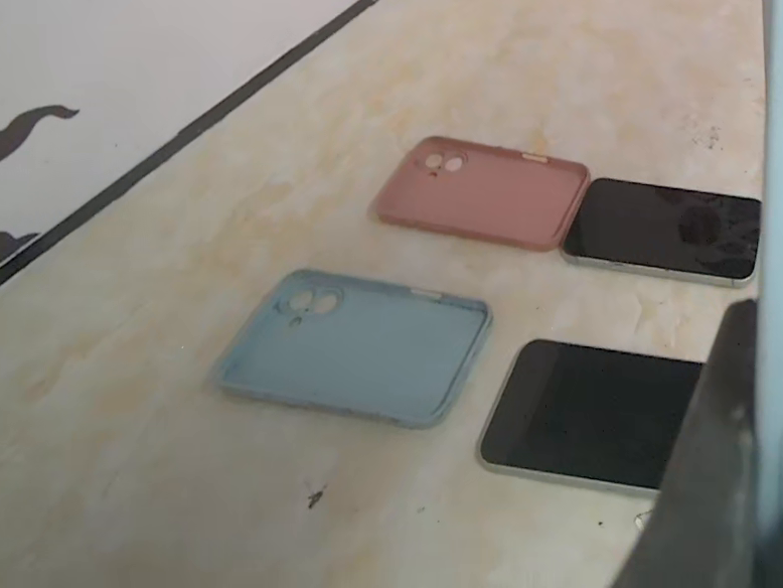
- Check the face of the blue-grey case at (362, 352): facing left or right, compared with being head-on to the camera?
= left
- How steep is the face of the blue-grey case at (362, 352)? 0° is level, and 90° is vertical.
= 1 degree
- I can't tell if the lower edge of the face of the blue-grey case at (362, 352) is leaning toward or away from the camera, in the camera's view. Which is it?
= toward
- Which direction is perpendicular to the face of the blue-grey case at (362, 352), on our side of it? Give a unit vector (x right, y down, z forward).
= x=-0.26, y=-0.58, z=-0.77
